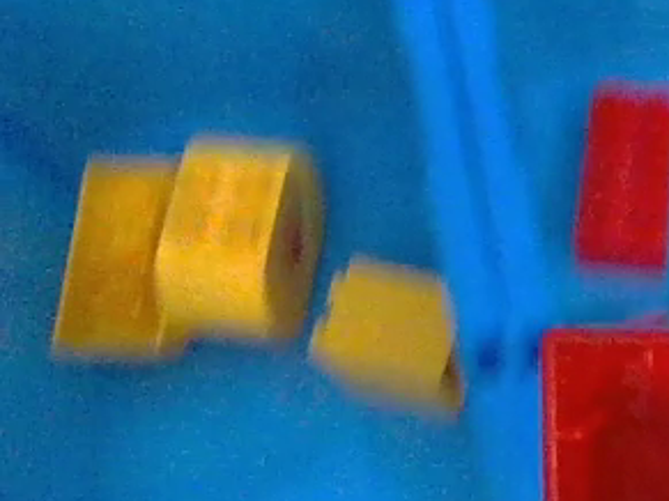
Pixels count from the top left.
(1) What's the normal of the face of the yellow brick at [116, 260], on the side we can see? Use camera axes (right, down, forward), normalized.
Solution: (-0.24, -0.42, -0.87)
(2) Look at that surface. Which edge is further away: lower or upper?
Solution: Upper.
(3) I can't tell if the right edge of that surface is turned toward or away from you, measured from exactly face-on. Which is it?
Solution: Toward.
